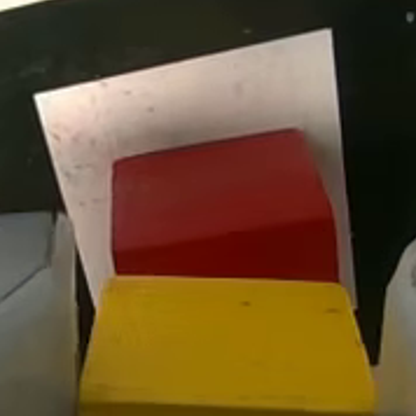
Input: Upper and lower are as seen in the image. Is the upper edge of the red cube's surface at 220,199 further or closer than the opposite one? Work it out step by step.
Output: Normal (right, down, forward): [-0.14, -0.88, -0.46]
Result: further
